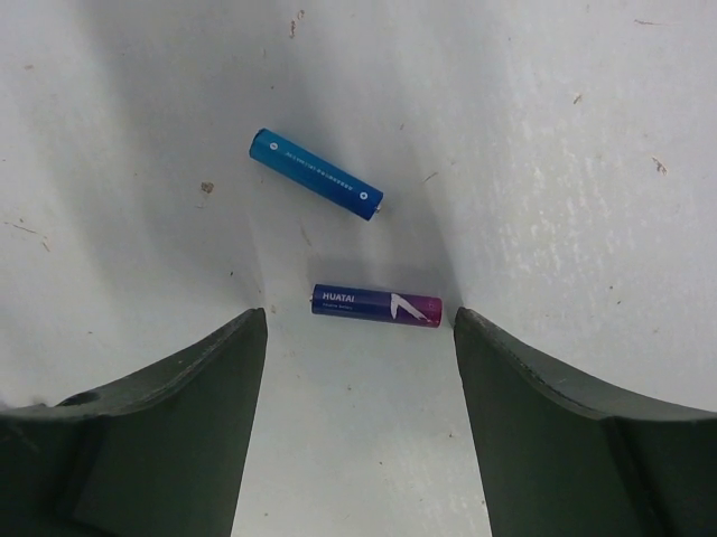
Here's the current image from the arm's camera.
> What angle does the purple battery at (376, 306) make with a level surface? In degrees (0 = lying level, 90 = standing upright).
0°.
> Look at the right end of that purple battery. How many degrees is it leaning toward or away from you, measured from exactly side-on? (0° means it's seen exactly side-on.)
0°.
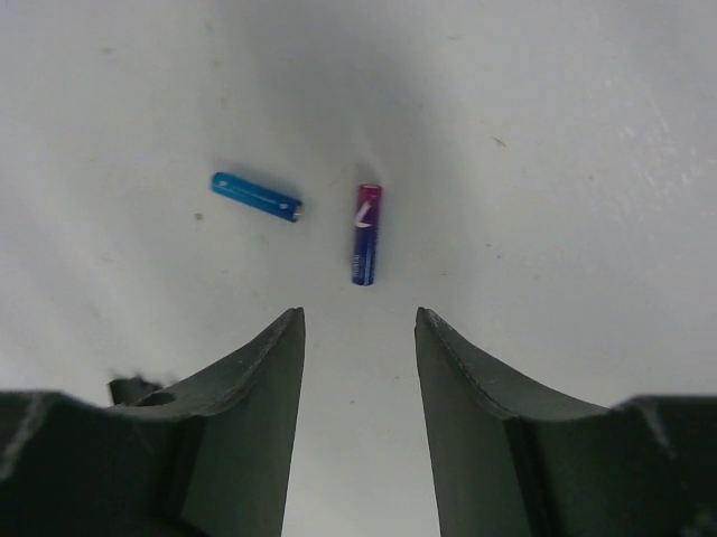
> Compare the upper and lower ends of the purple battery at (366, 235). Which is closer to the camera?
Upper.
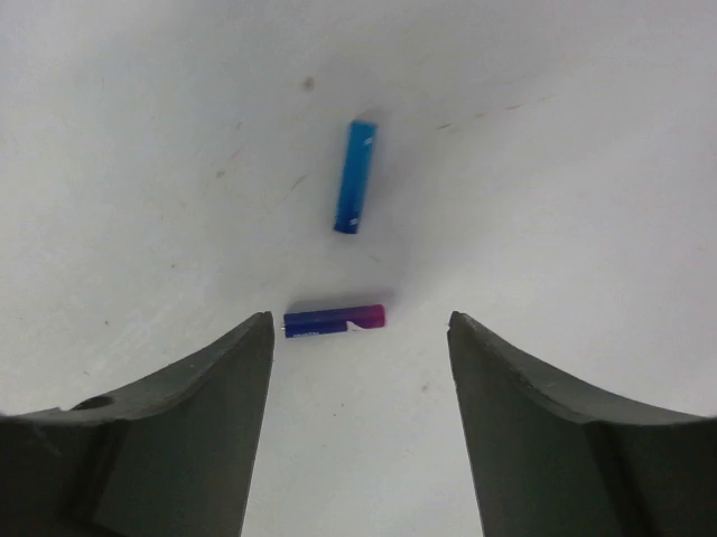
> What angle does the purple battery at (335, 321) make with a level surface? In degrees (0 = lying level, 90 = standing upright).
2°.
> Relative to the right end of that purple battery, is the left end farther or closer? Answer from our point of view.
Closer.
